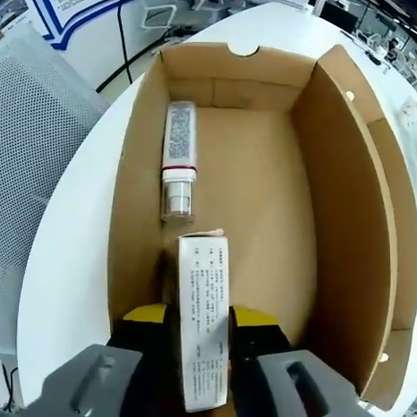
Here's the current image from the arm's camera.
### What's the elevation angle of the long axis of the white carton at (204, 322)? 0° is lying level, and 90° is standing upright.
3 degrees

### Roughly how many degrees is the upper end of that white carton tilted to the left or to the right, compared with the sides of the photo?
To the left by 1 degree

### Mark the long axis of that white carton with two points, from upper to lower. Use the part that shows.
(202, 230) and (205, 411)

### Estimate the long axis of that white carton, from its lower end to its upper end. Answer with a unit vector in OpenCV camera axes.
x=-0.03, y=-0.95, z=0.32

